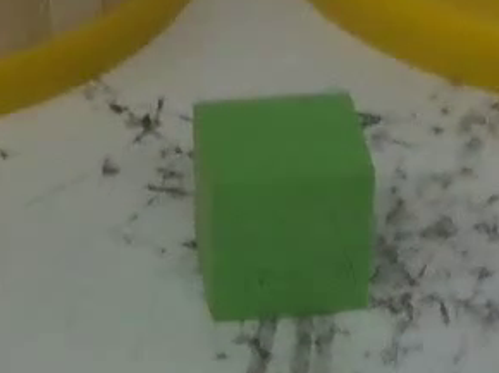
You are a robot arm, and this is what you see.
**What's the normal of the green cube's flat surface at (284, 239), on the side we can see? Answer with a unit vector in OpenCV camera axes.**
x=0.09, y=0.47, z=-0.88

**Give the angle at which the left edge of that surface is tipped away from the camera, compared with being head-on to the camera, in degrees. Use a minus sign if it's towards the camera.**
-7

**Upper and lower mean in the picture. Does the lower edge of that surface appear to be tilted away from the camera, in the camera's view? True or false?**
true

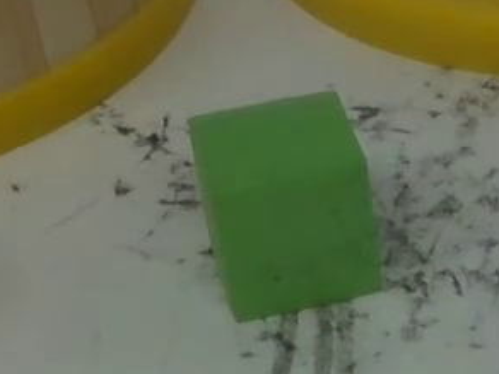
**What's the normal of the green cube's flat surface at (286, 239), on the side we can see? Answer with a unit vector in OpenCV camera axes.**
x=0.09, y=0.45, z=-0.89

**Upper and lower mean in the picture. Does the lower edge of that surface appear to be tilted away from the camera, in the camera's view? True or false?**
true

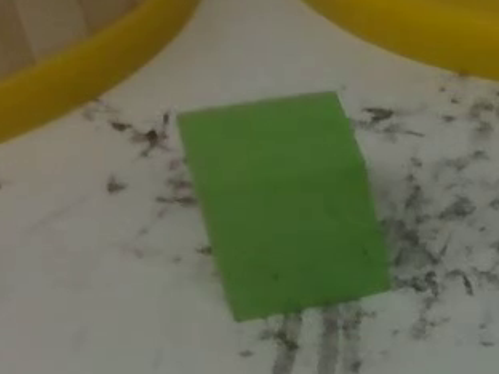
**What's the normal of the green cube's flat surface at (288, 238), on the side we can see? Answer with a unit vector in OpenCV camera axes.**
x=0.06, y=0.45, z=-0.89

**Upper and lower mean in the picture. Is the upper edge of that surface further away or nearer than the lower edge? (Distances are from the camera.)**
nearer

